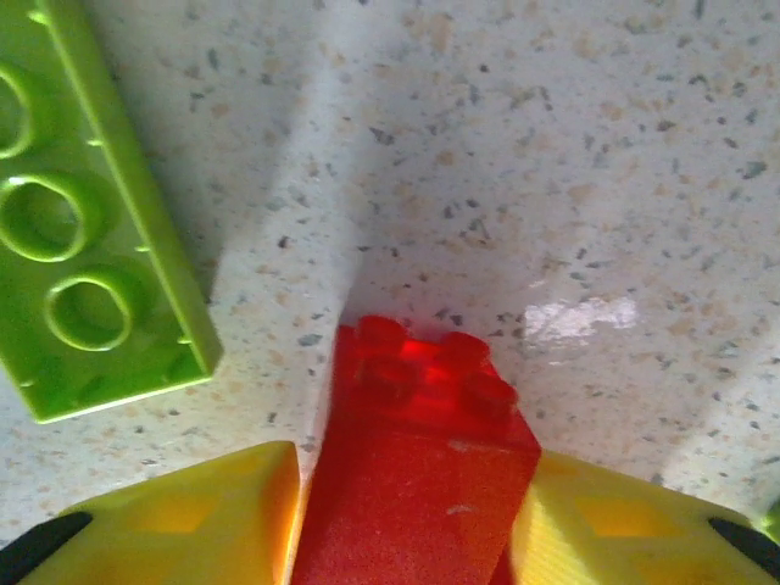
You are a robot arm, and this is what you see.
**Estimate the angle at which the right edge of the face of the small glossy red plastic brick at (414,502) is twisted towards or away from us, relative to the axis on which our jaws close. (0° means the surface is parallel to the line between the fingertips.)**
Away by 5 deg.

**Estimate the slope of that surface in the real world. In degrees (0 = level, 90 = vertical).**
1 deg.

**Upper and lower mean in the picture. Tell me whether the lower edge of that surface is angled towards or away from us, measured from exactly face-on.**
Away.

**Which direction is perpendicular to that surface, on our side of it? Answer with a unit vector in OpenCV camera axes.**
(0.06, 0.32, -0.95)

